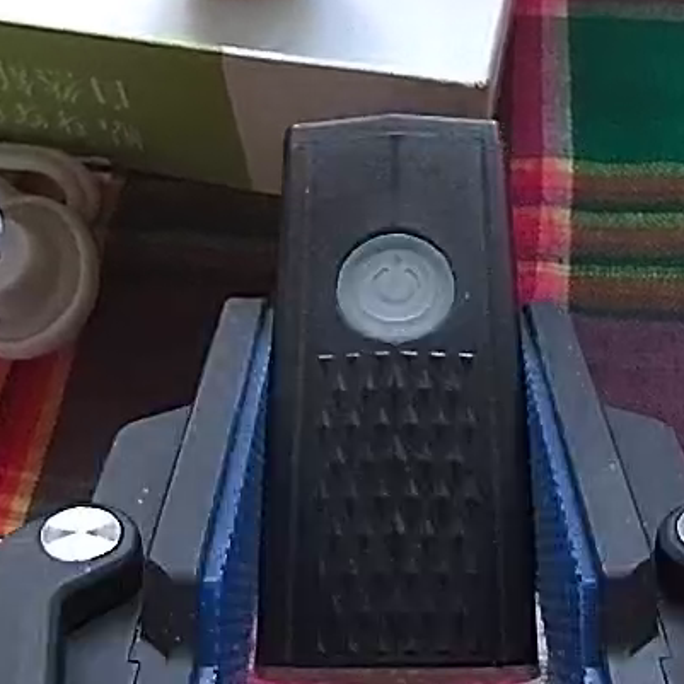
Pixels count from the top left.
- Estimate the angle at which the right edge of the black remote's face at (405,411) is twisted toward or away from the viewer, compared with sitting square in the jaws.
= 4 deg toward the viewer
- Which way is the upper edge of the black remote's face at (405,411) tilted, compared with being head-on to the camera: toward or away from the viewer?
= away from the viewer
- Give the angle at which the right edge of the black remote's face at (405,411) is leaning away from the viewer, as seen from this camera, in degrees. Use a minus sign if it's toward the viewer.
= -3
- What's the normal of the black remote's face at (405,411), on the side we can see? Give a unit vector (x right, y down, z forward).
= (-0.10, -0.38, -0.92)
